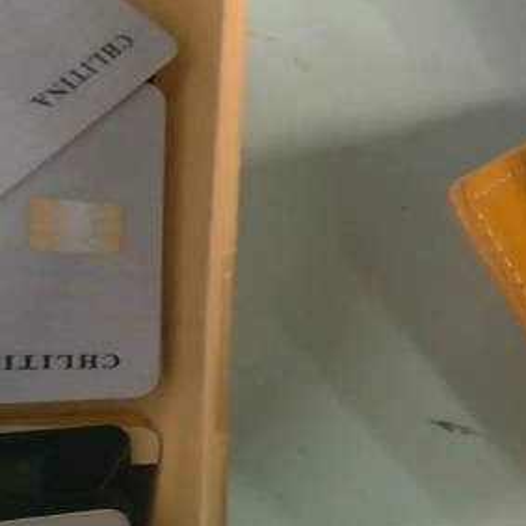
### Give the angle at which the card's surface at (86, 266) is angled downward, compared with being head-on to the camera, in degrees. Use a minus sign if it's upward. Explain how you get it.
Normal (right, down, forward): (0.14, -0.25, -0.96)
Result: -14

